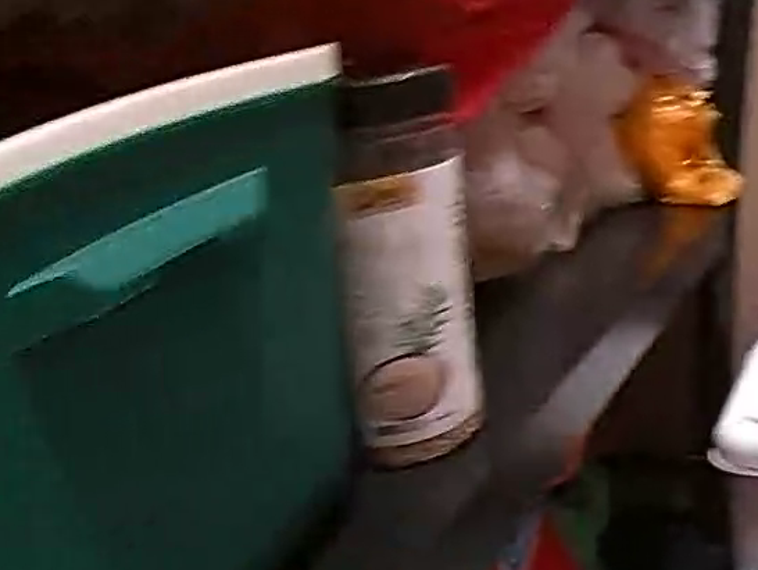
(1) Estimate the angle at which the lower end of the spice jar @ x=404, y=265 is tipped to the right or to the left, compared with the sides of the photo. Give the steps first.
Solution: Ends: lower x=431, y=460; upper x=396, y=68
Result: right by 5 degrees
